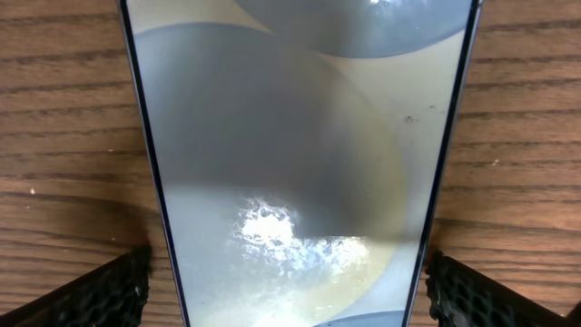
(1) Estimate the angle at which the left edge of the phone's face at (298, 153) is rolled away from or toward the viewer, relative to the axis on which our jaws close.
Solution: 0°
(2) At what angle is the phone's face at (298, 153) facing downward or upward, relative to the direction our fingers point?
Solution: 4° up
